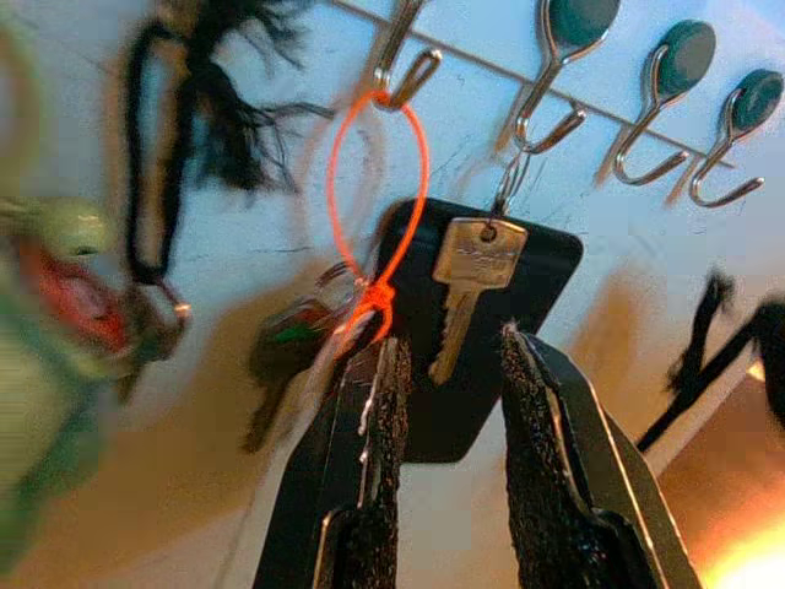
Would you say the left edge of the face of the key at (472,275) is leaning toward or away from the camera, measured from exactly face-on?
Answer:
toward
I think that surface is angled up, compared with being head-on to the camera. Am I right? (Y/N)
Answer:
N
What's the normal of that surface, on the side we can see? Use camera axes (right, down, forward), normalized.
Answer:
(0.34, 0.50, -0.79)
